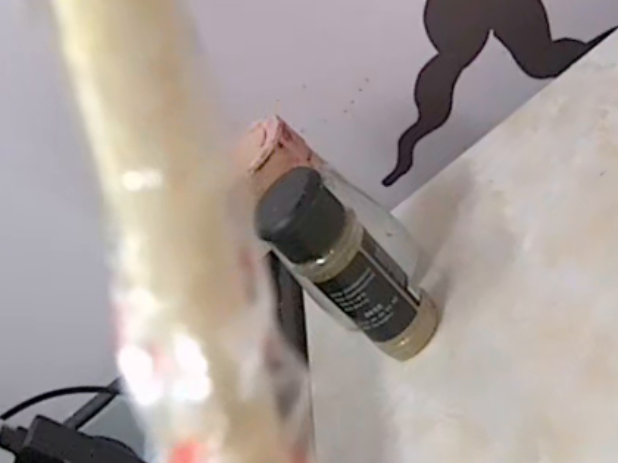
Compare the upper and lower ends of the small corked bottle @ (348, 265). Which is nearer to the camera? The upper end
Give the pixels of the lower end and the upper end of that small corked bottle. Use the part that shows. (424, 345) and (271, 185)
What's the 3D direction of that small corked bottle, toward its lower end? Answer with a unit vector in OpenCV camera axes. [0.65, 0.64, 0.41]
